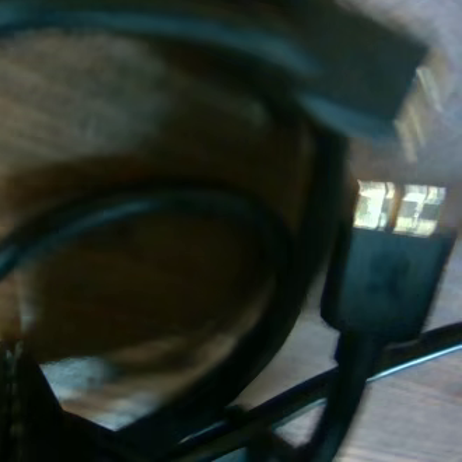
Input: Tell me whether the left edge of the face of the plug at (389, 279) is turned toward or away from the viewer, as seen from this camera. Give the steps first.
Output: Normal (right, down, forward): [0.30, 0.40, -0.87]
Result: toward the viewer
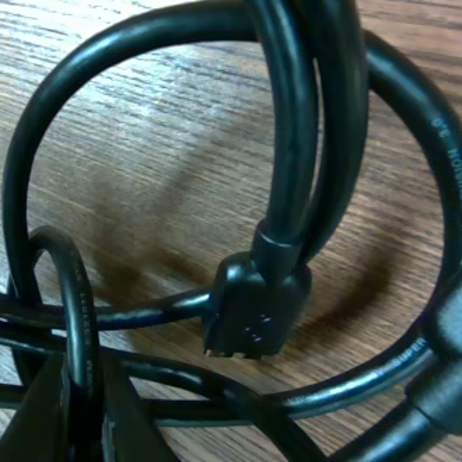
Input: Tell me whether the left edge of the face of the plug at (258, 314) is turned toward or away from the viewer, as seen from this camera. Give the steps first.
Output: Normal (right, down, forward): [0.08, 0.66, -0.75]
Result: toward the viewer
